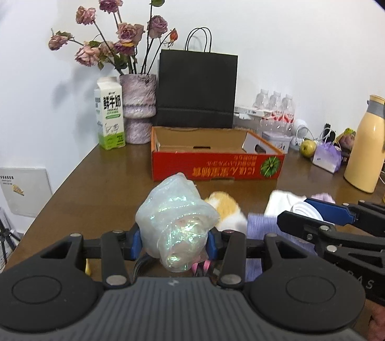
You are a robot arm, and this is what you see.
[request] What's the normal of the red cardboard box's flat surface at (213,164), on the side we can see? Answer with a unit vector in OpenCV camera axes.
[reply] (0.18, 0.48, -0.86)
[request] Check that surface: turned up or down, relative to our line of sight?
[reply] Down.
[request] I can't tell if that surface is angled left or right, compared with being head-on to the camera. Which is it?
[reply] Right.
